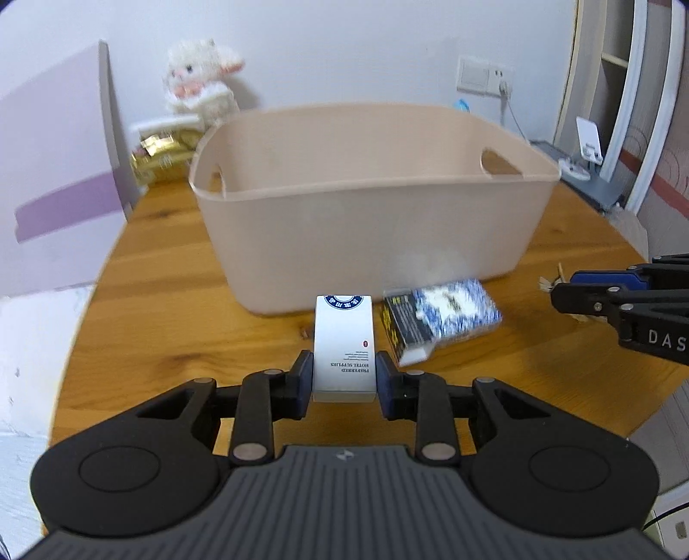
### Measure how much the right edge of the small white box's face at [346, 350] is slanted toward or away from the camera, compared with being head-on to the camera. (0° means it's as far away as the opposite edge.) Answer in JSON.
{"direction": "away", "degrees": 1}

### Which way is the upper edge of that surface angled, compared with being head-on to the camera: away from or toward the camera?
Away.

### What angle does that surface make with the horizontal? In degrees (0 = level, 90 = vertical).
3 deg.

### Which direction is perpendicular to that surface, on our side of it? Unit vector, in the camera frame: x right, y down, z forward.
[0.01, -0.69, -0.73]

